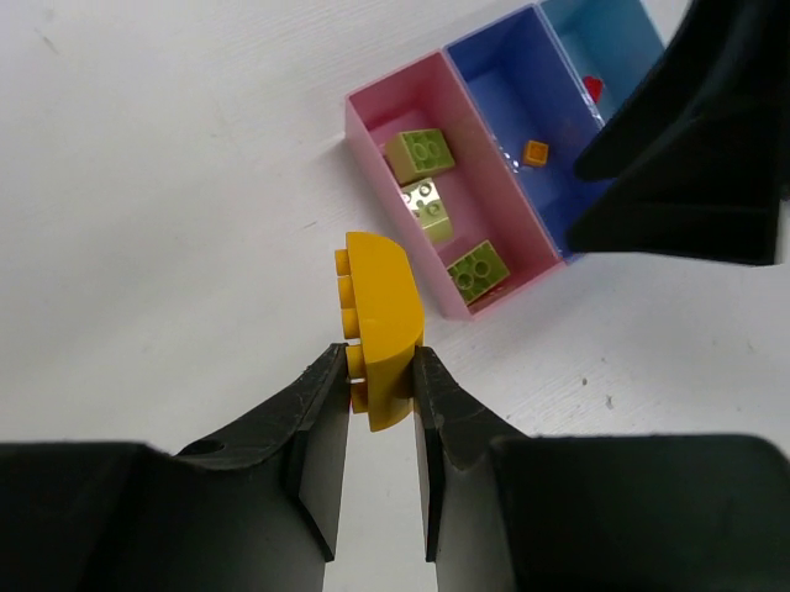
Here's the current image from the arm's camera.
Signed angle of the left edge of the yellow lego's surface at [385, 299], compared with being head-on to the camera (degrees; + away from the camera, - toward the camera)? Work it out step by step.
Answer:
Normal (right, down, forward): [0.07, -0.74, -0.67]
Result: -5
